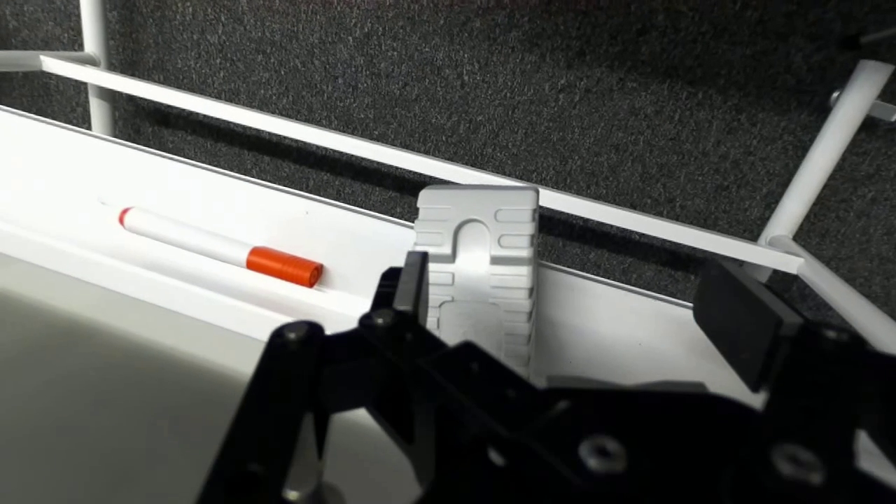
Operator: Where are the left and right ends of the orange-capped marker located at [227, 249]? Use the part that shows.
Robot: [118, 215] and [319, 278]
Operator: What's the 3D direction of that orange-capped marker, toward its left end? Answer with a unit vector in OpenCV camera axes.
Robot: x=-0.95, y=-0.27, z=0.16
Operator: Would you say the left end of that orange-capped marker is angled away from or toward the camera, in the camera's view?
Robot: Away
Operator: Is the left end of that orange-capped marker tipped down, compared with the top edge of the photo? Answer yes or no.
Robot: No
